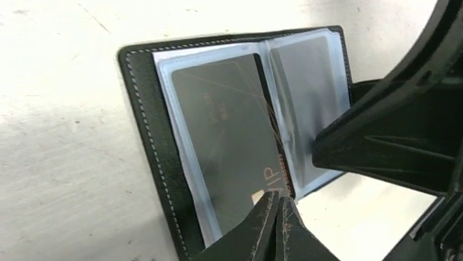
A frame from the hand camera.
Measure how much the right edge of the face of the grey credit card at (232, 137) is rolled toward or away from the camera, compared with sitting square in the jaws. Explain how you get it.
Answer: Normal (right, down, forward): [0.57, -0.04, -0.82]
Line between the fingertips: [0.98, 0.00, -0.17]
Result: 45 deg away from the camera.
